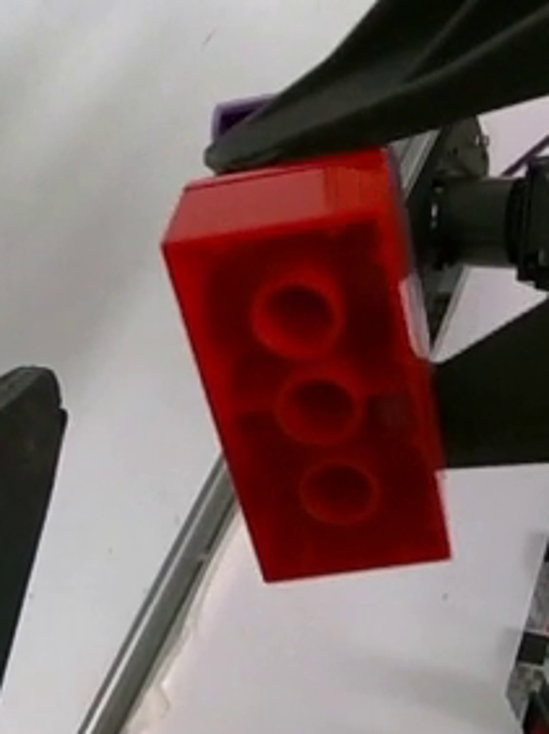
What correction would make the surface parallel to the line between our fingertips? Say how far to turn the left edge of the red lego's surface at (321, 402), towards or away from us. Turn it 1 deg towards us
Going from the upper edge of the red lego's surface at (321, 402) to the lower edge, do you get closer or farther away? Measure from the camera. Farther away
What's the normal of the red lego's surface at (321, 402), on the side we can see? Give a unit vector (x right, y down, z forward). [-0.08, 0.53, -0.85]
